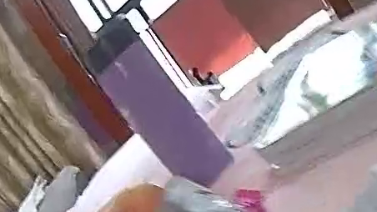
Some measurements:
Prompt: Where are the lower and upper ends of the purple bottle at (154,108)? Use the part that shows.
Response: (216,181) and (99,31)

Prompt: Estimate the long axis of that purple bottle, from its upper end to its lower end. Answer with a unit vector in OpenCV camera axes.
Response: x=0.65, y=0.76, z=0.08

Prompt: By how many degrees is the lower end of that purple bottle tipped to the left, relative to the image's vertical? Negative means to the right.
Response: -38

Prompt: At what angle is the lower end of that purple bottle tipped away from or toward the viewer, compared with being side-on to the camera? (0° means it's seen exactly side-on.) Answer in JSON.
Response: {"direction": "away", "degrees": 2}

